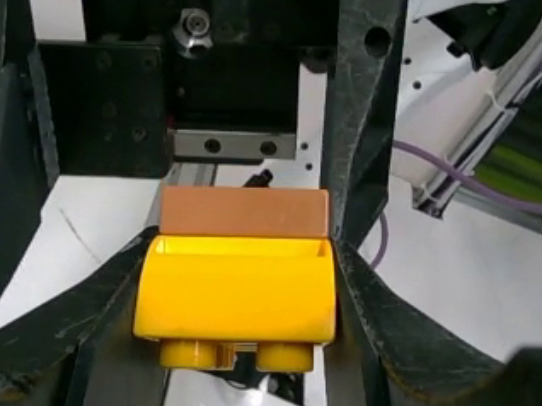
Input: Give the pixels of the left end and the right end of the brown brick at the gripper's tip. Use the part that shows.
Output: (x=161, y=209) and (x=328, y=215)
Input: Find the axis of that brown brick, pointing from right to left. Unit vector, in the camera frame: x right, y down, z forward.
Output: (-1.00, -0.04, 0.02)
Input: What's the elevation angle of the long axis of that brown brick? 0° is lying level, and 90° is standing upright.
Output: 22 degrees
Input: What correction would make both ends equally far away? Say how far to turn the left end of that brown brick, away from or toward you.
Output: Turn it 4 degrees toward me
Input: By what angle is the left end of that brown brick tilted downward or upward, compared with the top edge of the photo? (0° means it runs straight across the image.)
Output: 2 degrees up
